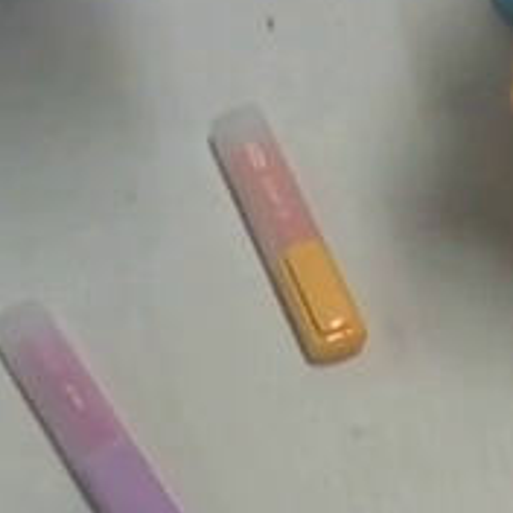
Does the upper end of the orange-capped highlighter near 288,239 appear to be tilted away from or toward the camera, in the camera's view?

away

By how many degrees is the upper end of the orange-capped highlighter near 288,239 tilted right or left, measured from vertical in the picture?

left by 25 deg

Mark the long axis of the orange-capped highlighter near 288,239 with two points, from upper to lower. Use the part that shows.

228,112 and 345,358

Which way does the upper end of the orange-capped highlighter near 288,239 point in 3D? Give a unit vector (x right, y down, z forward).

x=-0.35, y=-0.73, z=0.59

